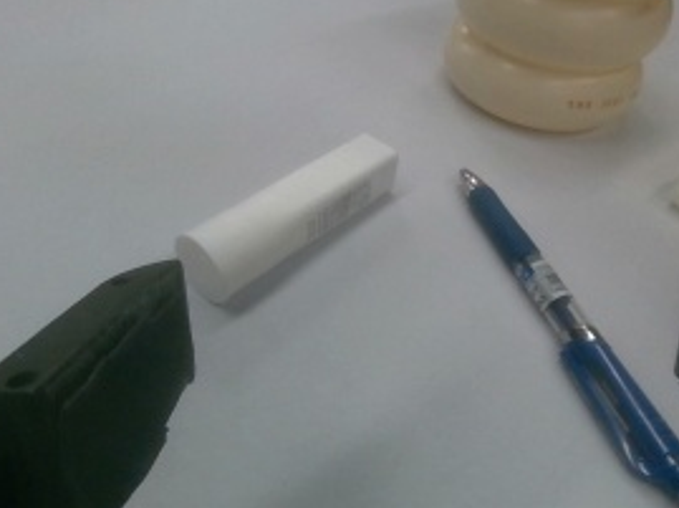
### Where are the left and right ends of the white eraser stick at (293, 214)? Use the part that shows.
(187, 278) and (395, 154)

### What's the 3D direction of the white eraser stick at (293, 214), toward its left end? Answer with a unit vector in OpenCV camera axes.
[-0.67, 0.47, -0.58]

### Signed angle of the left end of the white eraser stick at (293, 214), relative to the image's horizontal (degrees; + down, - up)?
31

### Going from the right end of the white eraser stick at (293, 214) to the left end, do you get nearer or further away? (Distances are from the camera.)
Nearer

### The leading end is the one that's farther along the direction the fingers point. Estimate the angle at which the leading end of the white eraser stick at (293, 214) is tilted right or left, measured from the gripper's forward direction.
40° right

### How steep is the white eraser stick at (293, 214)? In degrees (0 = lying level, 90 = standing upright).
3°

